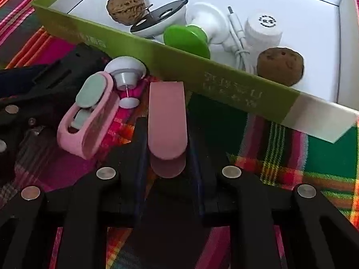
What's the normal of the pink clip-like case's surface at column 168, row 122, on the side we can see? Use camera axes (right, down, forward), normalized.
[-0.03, -0.48, -0.88]
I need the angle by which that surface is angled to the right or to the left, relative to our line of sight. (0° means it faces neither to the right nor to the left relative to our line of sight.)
left by 4°
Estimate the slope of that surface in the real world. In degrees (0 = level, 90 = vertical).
5°
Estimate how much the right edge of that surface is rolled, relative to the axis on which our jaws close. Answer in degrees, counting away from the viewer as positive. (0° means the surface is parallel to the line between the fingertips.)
-5
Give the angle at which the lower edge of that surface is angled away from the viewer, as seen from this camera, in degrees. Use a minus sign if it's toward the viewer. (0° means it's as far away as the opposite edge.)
-32
